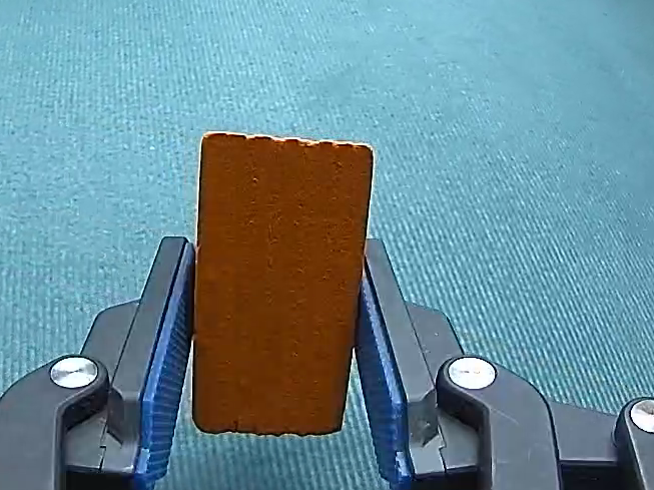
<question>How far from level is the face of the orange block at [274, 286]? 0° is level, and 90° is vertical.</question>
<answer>49 degrees.</answer>
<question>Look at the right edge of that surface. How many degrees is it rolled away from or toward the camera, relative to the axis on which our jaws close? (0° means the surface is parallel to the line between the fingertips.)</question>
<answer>0 degrees.</answer>
